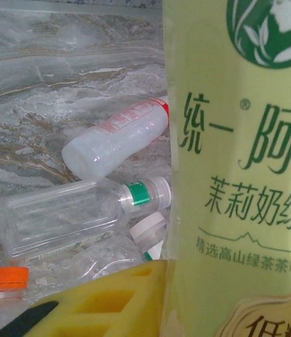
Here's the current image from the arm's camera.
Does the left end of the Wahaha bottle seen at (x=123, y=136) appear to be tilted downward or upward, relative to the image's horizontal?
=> Down
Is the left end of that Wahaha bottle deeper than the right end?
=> No
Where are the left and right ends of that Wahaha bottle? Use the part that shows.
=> (x=71, y=172) and (x=171, y=103)
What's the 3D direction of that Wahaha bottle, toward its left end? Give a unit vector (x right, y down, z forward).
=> (-0.62, 0.56, -0.55)
